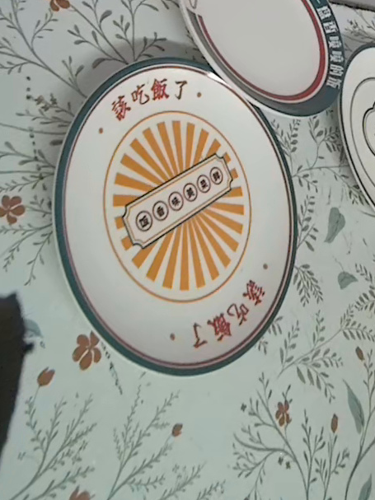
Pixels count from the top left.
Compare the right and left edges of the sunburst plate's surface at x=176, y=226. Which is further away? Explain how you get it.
Normal (right, down, forward): [0.55, -0.13, -0.83]
Result: right
